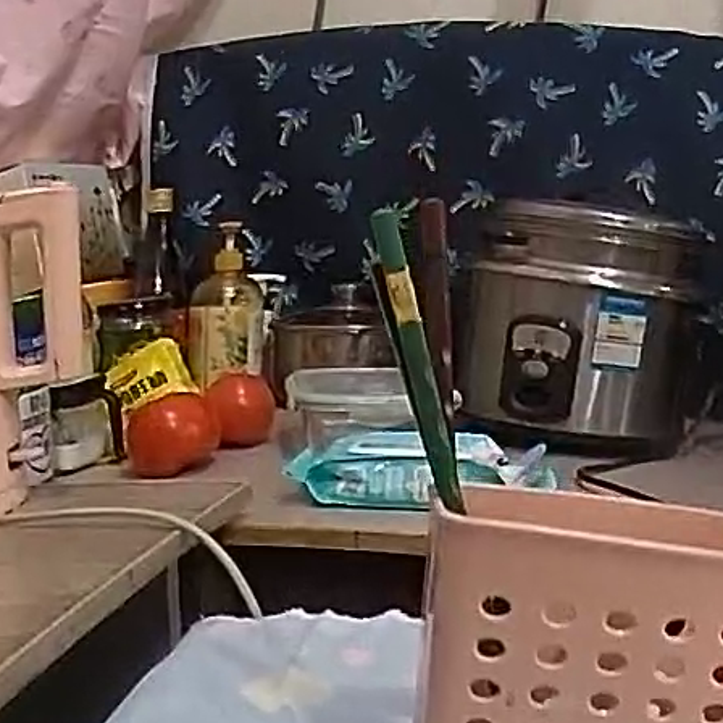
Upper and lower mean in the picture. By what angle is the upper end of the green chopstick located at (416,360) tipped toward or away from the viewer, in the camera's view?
Toward the viewer by 2°
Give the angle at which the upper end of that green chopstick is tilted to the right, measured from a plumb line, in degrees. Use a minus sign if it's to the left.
-18
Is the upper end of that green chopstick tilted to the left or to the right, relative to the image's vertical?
To the left
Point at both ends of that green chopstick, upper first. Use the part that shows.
(378,208) and (455,515)
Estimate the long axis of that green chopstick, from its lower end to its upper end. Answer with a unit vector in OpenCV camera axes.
x=-0.26, y=-0.97, z=-0.02
